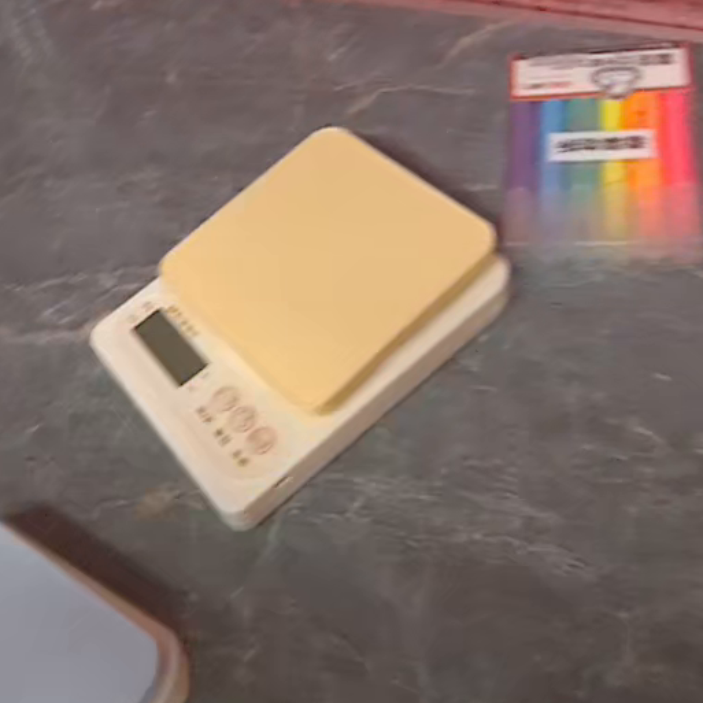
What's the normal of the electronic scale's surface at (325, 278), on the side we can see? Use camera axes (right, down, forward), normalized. x=-0.17, y=-0.56, z=-0.81
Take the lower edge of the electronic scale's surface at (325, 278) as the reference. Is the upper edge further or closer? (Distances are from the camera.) further
